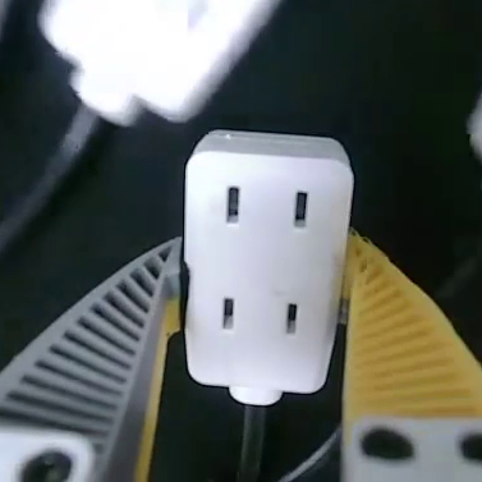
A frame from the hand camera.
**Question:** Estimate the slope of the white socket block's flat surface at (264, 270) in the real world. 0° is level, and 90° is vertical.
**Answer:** 4°

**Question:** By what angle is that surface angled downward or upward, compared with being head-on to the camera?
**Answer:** 30° down

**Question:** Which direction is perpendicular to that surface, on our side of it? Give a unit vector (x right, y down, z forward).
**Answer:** (-0.01, 0.46, -0.89)

